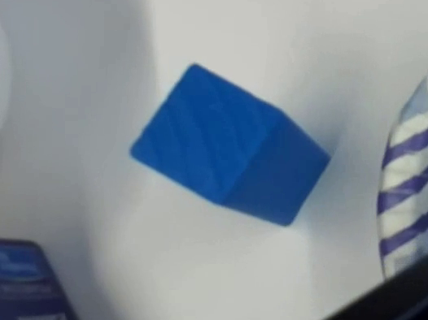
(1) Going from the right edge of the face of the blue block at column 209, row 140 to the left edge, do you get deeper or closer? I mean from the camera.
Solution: deeper
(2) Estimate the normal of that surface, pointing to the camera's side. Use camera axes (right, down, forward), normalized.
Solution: x=-0.35, y=-0.22, z=-0.91
